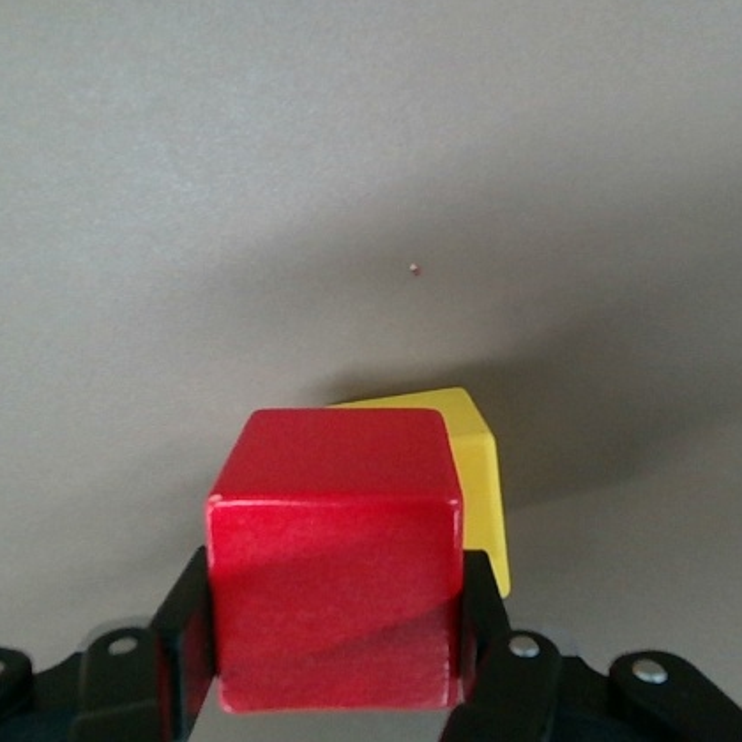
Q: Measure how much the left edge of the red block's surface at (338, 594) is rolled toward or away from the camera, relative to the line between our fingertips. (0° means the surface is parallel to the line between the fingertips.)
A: 0°
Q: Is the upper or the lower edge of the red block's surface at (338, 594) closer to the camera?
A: upper
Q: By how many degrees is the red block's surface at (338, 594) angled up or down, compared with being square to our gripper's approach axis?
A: down by 6°
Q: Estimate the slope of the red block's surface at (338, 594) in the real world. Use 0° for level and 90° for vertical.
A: 4°
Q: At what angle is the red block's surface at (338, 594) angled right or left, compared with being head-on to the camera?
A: left by 4°
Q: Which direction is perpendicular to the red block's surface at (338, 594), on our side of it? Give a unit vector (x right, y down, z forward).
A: (-0.02, 0.25, -0.97)
